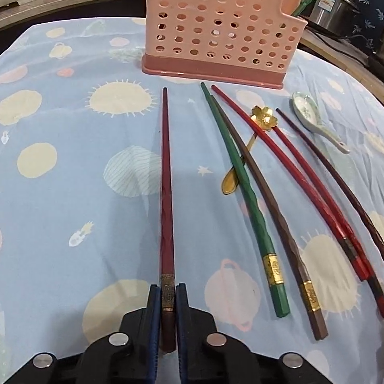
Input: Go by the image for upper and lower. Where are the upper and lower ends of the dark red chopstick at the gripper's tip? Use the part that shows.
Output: [165, 88] and [168, 352]
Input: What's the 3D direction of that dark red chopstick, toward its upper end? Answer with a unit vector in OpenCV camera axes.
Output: x=-0.07, y=-0.77, z=0.64
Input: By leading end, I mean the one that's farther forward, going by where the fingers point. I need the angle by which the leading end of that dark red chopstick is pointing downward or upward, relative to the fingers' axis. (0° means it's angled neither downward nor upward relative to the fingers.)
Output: 43 degrees up.
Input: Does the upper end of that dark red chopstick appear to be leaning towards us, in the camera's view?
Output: No.
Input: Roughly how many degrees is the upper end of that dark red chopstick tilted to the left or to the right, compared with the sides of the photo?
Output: 1 degree left.
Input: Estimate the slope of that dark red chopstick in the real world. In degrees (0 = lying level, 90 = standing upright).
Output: 4 degrees.
